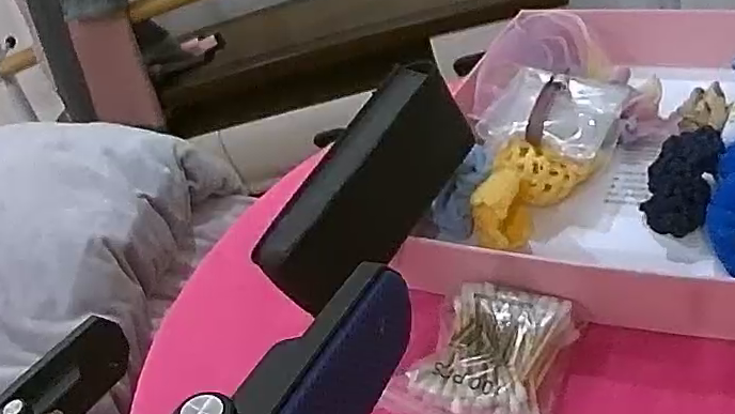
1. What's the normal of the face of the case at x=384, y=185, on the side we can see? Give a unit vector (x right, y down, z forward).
x=0.60, y=0.10, z=-0.80
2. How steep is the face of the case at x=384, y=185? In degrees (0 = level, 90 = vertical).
80°.
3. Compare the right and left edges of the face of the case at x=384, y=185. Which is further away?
The right edge.
